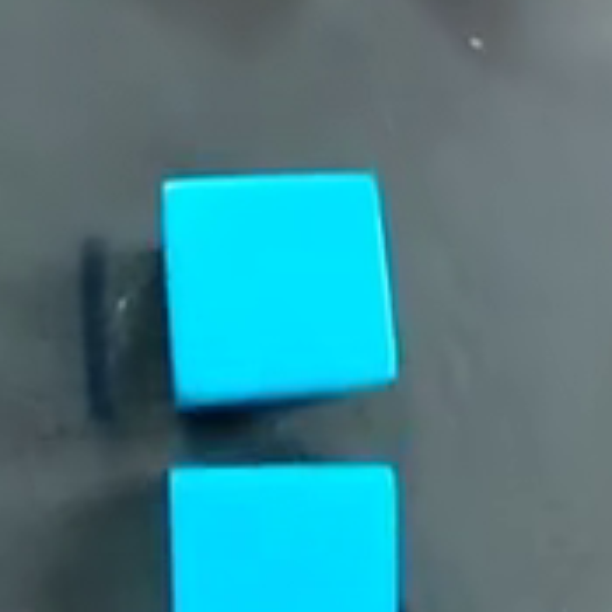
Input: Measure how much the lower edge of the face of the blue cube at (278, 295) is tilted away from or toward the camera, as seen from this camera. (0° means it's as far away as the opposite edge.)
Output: 11 degrees toward the camera
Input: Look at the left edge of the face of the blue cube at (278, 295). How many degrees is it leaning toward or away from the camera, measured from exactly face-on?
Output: 7 degrees toward the camera
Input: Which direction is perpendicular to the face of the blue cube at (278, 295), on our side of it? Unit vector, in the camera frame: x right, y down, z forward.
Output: [0.17, -0.17, -0.97]
